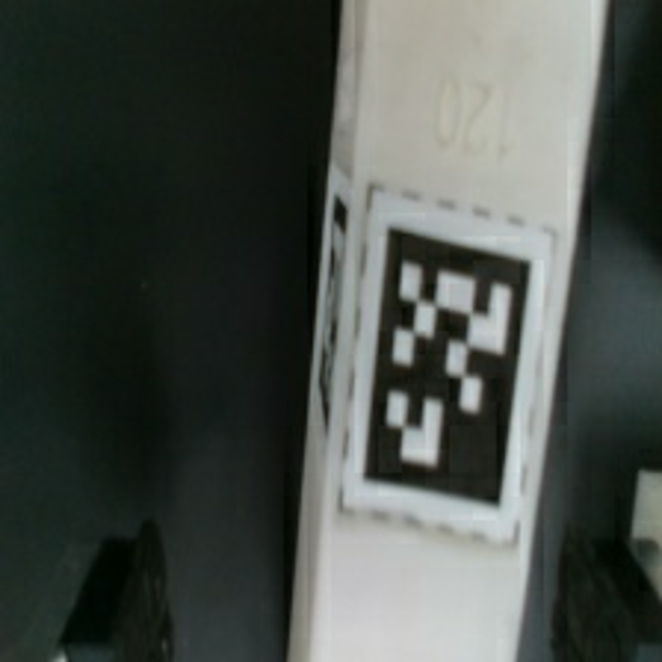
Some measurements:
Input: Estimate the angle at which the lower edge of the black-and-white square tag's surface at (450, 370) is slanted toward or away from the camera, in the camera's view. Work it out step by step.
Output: Normal (right, down, forward): (0.08, 0.23, -0.97)
Result: Away by 17 degrees
